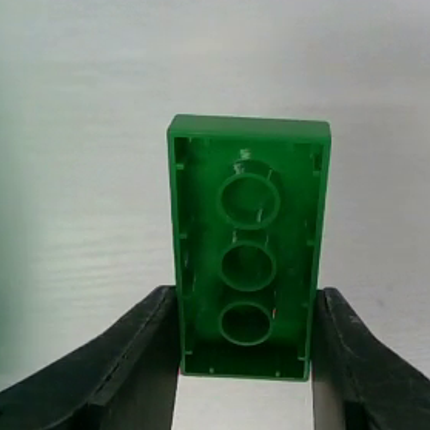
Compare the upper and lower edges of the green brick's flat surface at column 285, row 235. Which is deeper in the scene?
lower

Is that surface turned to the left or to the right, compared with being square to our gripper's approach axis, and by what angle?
3 degrees left

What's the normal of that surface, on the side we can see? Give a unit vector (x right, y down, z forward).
(-0.13, 0.46, -0.88)

